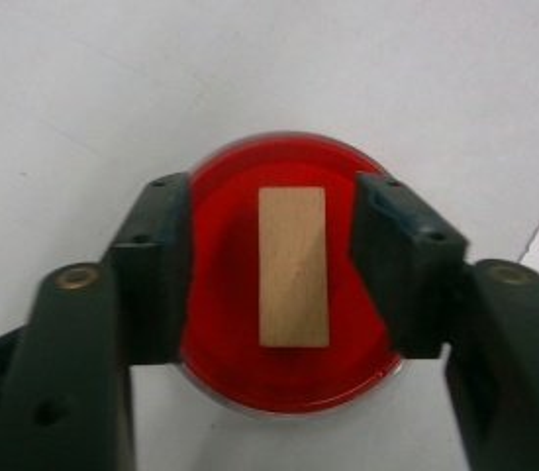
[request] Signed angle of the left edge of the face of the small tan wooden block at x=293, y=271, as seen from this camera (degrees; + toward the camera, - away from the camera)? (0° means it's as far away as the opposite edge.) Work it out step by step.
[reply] Normal (right, down, forward): [0.02, -0.14, -0.99]
Result: 4
